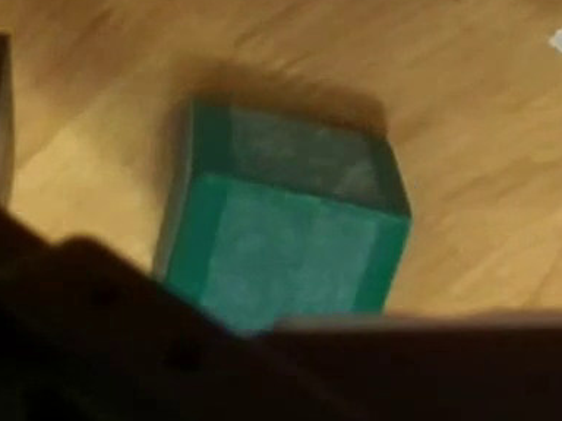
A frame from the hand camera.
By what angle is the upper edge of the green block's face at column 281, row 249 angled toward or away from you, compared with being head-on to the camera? 30 degrees toward me.
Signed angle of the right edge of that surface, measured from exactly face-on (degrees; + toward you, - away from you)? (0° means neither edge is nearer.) -6
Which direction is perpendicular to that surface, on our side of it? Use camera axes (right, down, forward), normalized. [0.09, 0.47, -0.88]
